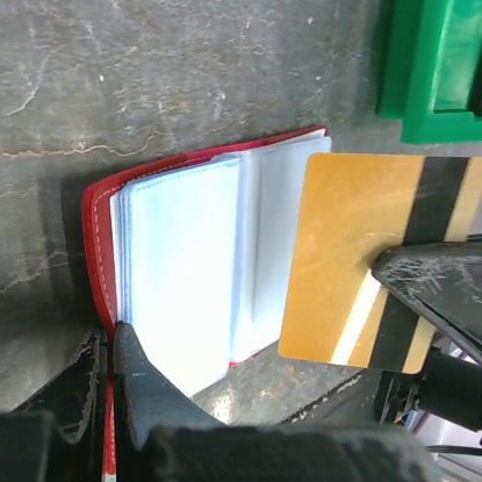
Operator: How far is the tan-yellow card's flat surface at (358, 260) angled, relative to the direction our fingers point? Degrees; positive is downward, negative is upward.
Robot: -24
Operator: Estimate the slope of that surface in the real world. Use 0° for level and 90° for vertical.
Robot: 57 degrees
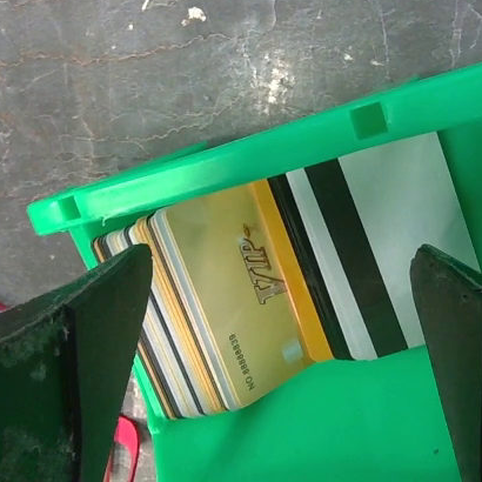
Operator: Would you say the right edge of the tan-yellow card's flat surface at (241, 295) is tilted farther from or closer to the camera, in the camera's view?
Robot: Farther from the camera
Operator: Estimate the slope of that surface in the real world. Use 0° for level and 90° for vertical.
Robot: 51 degrees
